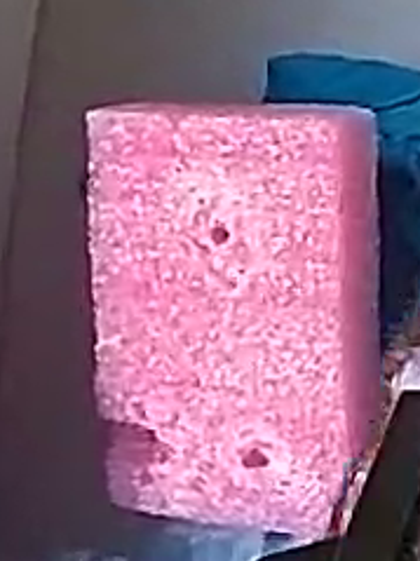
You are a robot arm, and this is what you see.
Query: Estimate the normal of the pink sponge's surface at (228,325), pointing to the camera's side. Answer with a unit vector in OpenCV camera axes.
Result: [-0.41, 0.17, -0.90]
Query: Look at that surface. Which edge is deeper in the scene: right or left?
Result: The left edge.
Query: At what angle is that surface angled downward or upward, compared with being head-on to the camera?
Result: 12° downward.
